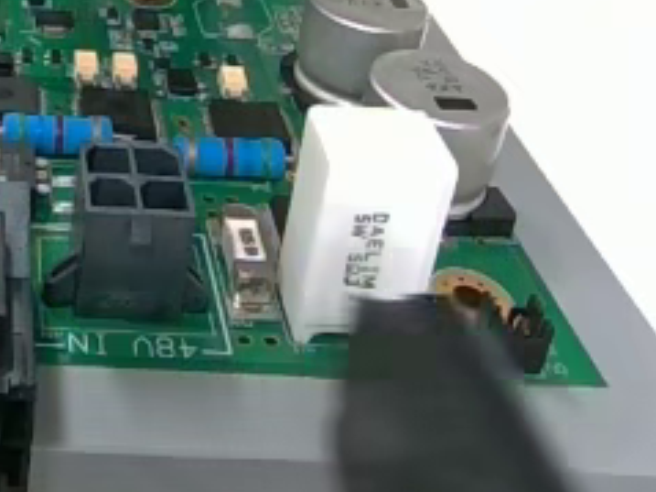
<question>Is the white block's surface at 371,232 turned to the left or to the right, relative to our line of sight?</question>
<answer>Right</answer>
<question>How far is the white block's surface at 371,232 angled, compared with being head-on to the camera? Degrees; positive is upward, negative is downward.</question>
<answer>-38</answer>
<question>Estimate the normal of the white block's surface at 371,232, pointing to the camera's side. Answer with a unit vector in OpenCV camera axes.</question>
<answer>x=0.22, y=0.61, z=-0.76</answer>
